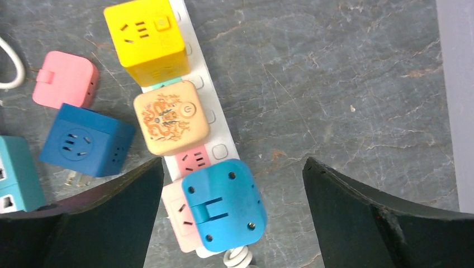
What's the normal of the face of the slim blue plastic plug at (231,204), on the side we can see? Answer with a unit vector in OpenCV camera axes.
(-0.27, 0.02, -0.96)
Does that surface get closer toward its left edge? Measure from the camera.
No
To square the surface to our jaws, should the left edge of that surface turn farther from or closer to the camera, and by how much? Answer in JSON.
{"turn": "closer", "degrees": 16}
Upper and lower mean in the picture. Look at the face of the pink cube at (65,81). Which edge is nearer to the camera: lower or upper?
The lower edge
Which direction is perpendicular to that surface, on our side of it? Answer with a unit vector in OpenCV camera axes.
(0.11, -0.11, -0.99)
